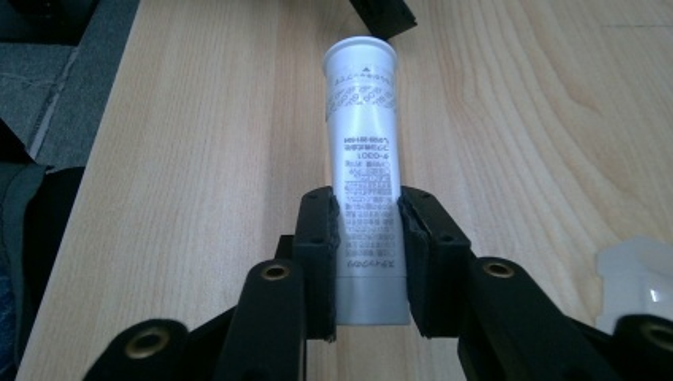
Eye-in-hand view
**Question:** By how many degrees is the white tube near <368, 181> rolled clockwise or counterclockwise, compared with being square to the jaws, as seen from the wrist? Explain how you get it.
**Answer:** Ends: upper <360, 36>; lower <375, 324>
Axis, lower to upper (right, down, forward): x=-0.03, y=-0.97, z=0.24
Fingers: x=-0.01, y=-0.31, z=0.95
Result: 2 degrees counterclockwise

